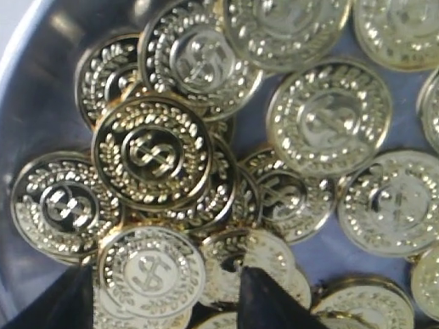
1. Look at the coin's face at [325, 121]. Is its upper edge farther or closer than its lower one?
Closer
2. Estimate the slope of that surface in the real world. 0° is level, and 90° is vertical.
3°
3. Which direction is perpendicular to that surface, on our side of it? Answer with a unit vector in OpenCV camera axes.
(0.06, 0.28, -0.96)
